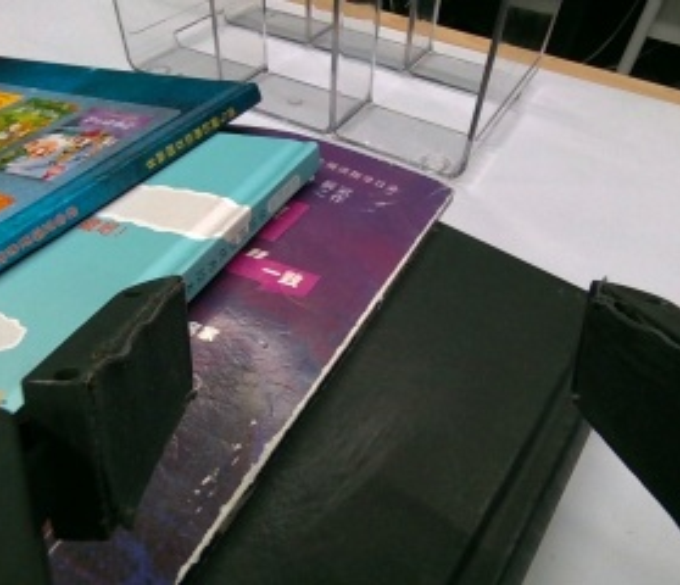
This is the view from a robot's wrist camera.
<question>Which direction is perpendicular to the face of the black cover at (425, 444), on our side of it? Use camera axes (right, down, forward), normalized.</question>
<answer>[0.06, -0.67, -0.74]</answer>
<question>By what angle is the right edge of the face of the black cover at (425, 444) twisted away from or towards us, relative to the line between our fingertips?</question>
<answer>Away by 3°</answer>
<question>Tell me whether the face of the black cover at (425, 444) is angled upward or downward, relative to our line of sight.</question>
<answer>Up</answer>
